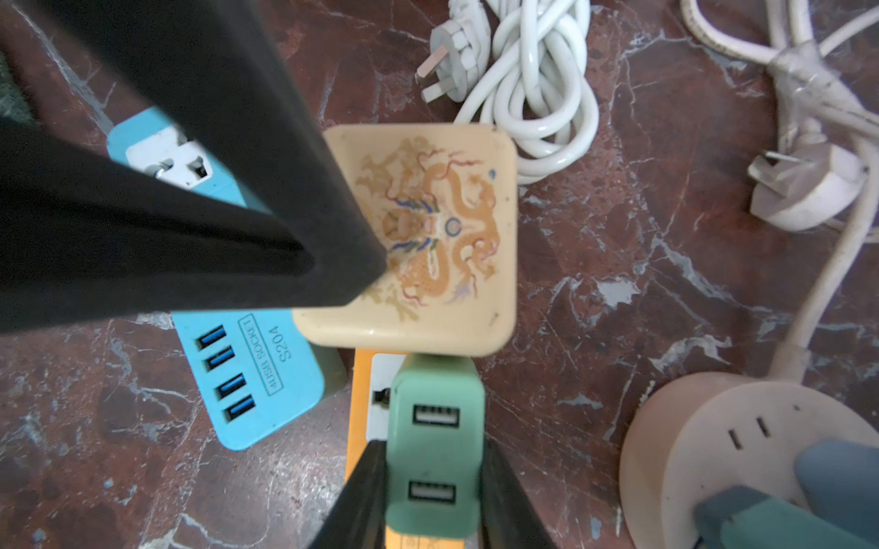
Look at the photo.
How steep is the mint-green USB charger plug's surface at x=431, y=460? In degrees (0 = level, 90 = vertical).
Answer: 5 deg
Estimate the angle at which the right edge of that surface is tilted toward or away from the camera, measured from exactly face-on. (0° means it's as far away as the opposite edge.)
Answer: toward by 2 deg
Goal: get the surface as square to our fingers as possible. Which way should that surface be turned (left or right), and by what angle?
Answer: turn it right by 3 deg
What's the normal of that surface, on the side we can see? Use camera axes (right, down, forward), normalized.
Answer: [-0.01, -0.09, -1.00]
